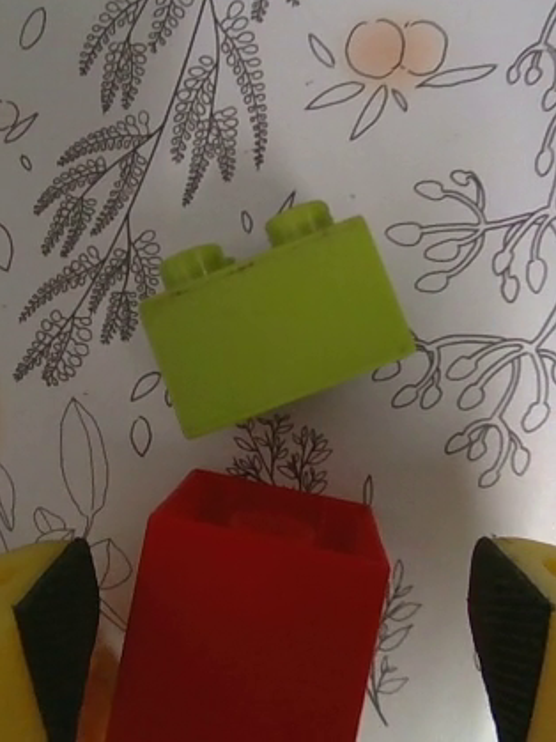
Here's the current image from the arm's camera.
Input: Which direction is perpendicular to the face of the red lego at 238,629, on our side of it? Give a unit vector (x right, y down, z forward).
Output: [-0.03, 0.02, -1.00]
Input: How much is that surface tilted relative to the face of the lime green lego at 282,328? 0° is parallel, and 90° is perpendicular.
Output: 3 degrees
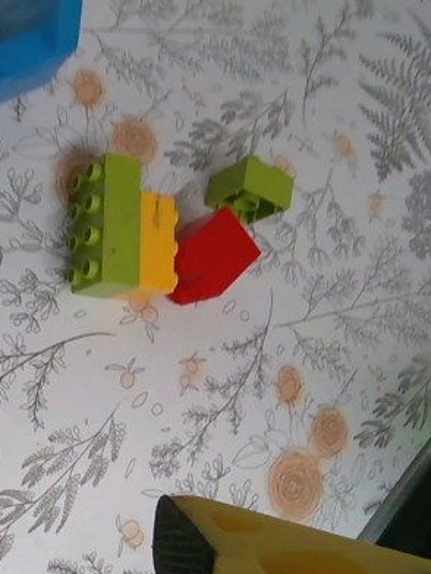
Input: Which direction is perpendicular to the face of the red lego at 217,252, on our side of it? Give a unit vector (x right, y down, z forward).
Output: [0.58, -0.18, -0.79]
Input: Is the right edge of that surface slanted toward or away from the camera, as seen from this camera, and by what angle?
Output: 37 degrees away
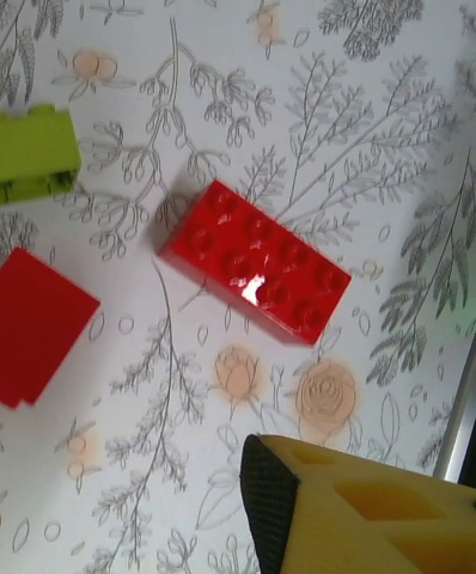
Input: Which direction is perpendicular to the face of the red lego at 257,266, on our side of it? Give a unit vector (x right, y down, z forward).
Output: [0.38, -0.05, -0.92]
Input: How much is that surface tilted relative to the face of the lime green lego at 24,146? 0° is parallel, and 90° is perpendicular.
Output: 3 degrees
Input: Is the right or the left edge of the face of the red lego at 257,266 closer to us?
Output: Left
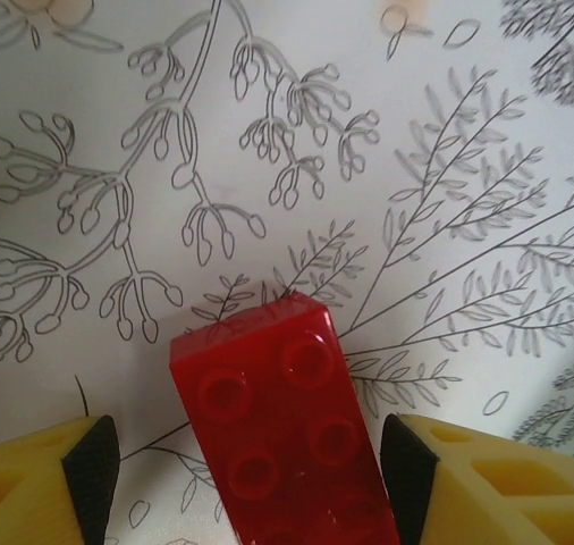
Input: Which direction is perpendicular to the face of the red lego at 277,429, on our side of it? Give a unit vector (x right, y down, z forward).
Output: [0.20, 0.15, -0.97]
